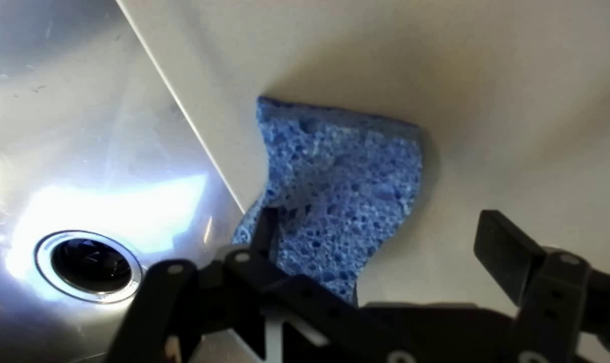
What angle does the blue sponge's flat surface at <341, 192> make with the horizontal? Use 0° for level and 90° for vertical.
6°
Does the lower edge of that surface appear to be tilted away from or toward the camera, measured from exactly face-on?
away
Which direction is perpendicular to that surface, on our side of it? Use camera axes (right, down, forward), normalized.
(-0.01, 0.45, -0.89)
